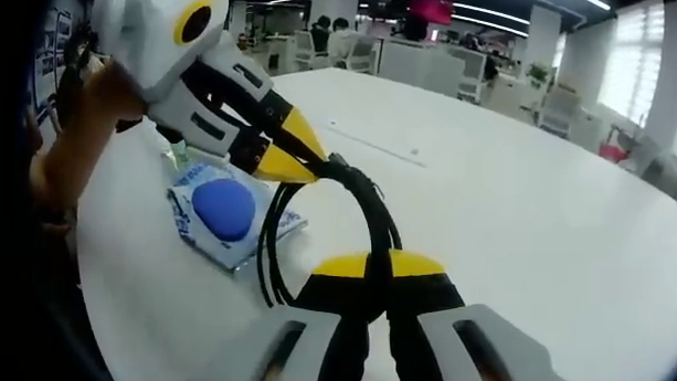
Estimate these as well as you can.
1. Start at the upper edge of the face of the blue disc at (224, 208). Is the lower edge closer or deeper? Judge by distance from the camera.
closer
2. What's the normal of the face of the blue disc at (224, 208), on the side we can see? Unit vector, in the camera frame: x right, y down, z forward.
[0.01, -0.71, -0.70]
